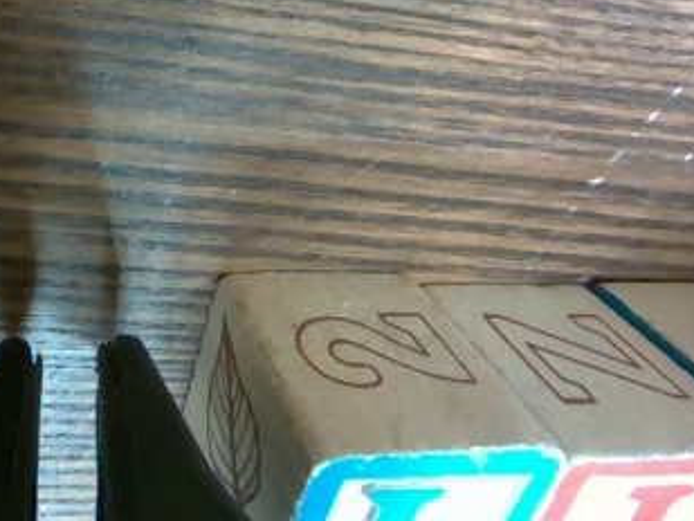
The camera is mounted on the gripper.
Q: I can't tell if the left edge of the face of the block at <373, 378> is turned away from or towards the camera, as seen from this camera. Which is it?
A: towards the camera
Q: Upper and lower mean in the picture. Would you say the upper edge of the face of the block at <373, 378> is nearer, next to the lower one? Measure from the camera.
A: no
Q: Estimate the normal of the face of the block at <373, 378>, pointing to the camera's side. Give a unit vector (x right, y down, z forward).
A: [0.29, -0.81, -0.51]
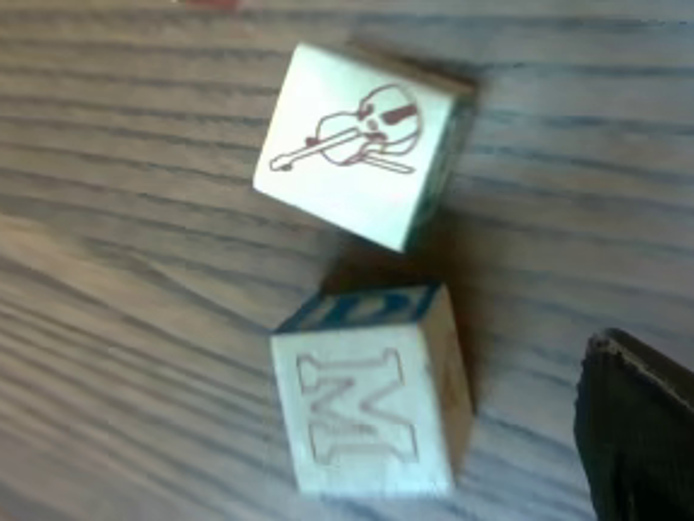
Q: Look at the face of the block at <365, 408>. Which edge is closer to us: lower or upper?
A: the upper edge
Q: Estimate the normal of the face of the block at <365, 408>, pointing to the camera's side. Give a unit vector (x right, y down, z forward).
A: [-0.27, 0.21, -0.94]
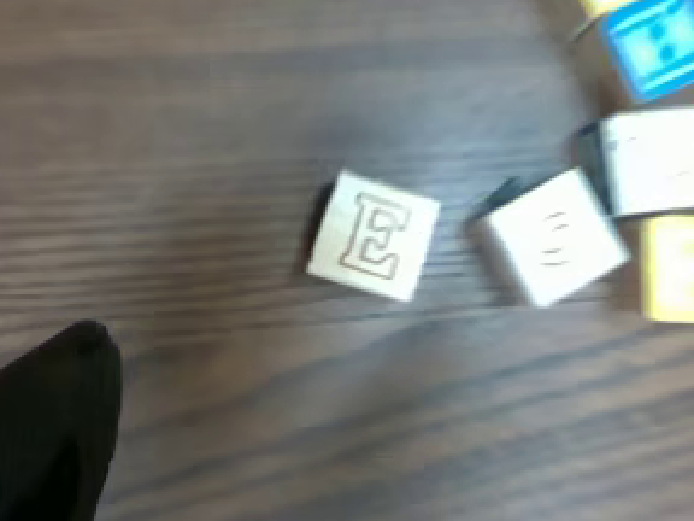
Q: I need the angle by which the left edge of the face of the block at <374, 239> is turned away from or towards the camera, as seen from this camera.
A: 3° towards the camera
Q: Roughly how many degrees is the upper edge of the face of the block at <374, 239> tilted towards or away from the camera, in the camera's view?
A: 1° away from the camera
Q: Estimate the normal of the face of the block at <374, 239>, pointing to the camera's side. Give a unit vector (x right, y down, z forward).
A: [0.02, 0.01, -1.00]
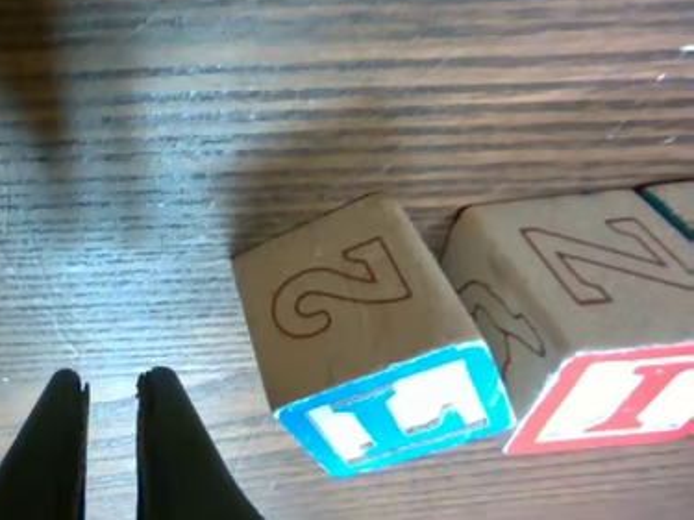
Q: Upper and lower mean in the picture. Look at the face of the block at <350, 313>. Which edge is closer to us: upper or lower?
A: the lower edge
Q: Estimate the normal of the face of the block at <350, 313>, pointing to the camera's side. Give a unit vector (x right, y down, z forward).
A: [-0.26, -0.58, -0.77]
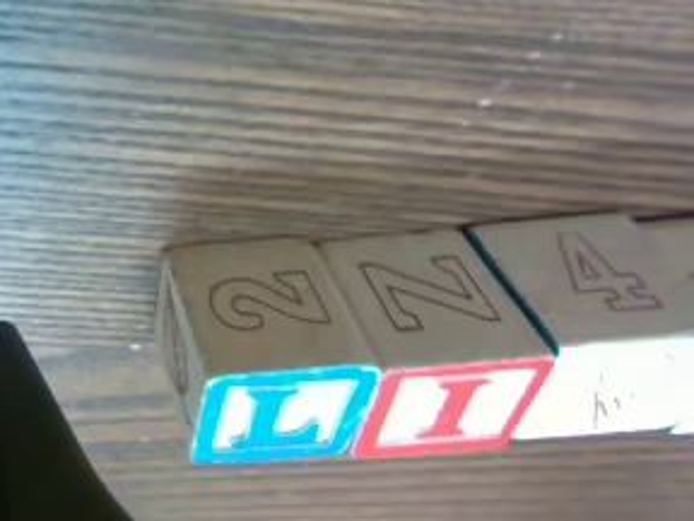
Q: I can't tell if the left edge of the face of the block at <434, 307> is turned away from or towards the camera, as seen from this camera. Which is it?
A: towards the camera
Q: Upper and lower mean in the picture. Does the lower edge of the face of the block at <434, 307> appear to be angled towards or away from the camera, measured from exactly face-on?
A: towards the camera
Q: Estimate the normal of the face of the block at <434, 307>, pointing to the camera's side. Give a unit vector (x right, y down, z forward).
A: [0.21, -0.66, -0.72]
